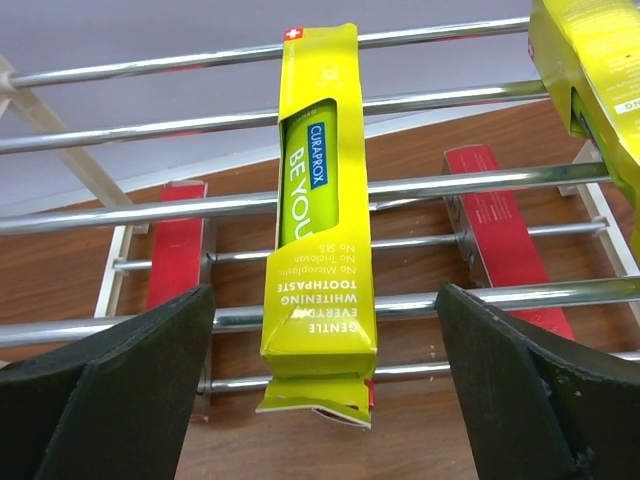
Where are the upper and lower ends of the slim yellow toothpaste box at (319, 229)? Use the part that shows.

(322, 24) and (317, 428)

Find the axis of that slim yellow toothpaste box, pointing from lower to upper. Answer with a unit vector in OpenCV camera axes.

(0.01, -0.88, 0.48)

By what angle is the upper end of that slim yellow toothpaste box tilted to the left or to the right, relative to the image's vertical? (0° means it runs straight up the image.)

to the right by 1 degree

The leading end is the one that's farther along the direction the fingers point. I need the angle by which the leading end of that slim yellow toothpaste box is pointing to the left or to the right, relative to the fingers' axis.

0 degrees

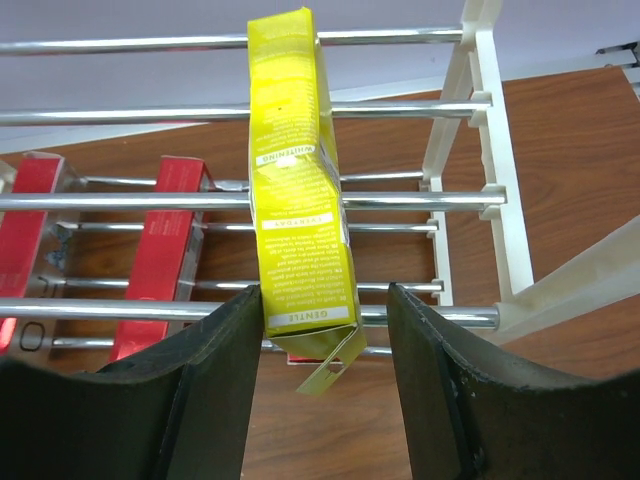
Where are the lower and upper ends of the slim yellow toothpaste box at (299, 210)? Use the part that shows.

(317, 393) and (279, 10)

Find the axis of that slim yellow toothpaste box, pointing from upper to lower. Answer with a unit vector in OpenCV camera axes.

(0.11, 0.92, -0.37)

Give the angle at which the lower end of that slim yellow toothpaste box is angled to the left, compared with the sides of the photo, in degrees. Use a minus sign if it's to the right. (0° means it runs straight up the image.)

-6

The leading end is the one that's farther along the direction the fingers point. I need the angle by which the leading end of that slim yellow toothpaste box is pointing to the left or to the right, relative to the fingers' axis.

to the left by 7 degrees

